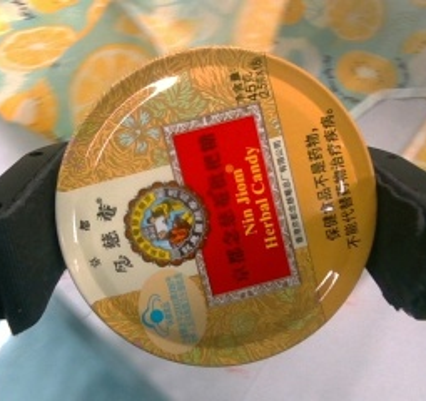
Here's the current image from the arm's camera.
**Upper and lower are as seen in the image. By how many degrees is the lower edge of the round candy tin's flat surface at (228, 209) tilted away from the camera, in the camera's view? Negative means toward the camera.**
5

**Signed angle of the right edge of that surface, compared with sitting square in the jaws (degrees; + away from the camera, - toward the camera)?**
2

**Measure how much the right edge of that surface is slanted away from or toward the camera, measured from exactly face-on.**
Away by 9°

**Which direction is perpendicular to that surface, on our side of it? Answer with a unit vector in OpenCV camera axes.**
(0.12, 0.06, -0.99)

